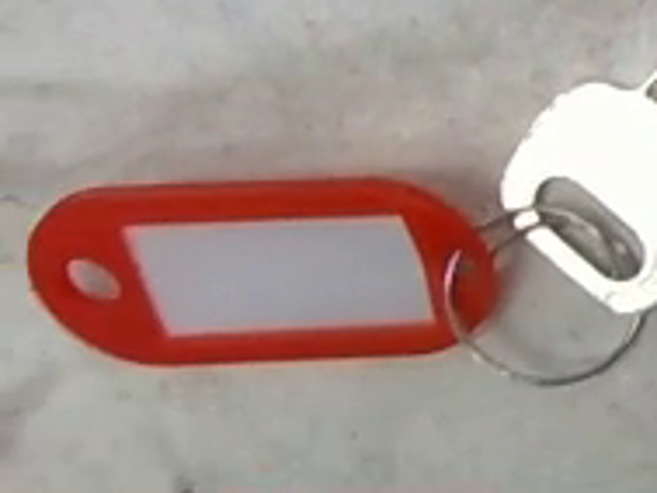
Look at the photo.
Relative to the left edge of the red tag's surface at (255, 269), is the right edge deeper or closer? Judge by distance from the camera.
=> Closer
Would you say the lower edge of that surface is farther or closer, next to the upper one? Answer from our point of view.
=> Farther
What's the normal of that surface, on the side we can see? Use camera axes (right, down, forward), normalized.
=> (-0.42, 0.43, -0.80)
